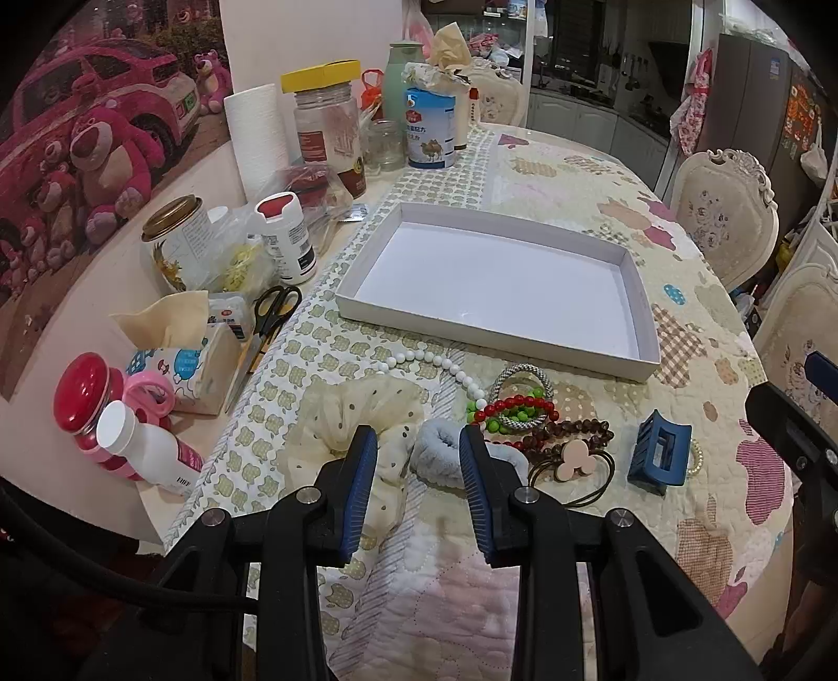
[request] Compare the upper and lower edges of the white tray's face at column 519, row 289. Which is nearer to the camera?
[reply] Lower
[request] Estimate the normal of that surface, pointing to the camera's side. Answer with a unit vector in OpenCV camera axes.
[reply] x=-0.03, y=-0.62, z=-0.79
